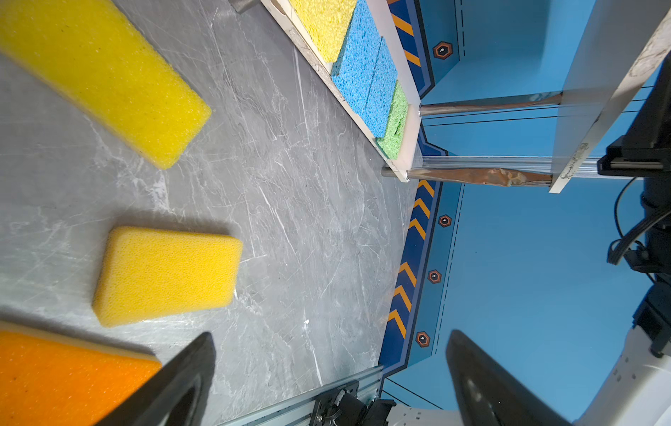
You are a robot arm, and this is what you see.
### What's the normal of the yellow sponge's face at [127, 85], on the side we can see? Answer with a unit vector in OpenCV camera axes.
[0.81, 0.13, -0.58]

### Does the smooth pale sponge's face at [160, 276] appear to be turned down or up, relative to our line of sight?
down

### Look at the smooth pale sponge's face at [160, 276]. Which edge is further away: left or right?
right

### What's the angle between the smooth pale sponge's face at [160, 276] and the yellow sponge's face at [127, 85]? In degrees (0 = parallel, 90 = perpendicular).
2°

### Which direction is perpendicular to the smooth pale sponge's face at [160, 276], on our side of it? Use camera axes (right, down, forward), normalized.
[0.83, 0.12, -0.54]

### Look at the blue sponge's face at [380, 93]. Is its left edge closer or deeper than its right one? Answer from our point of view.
closer

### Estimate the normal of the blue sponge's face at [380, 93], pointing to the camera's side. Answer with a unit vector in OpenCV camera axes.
[0.82, 0.14, -0.55]

